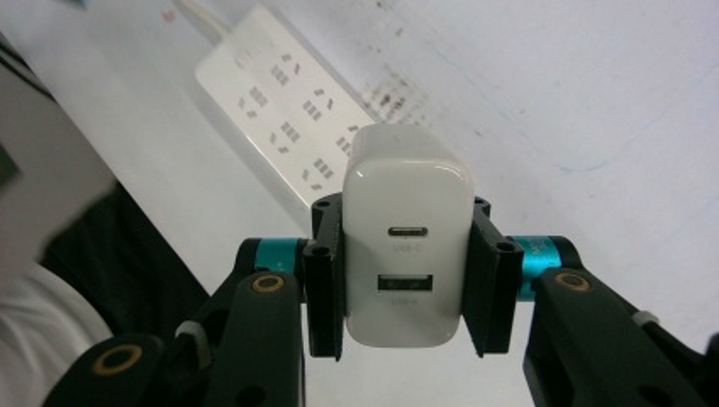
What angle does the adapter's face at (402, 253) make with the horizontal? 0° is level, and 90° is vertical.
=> 22 degrees
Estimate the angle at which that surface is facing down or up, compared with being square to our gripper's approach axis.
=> 0 degrees
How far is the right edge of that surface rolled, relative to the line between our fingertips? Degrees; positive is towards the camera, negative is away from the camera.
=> 1
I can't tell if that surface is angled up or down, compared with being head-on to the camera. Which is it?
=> Down
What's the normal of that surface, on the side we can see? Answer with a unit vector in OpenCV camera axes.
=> x=-0.02, y=0.32, z=-0.95
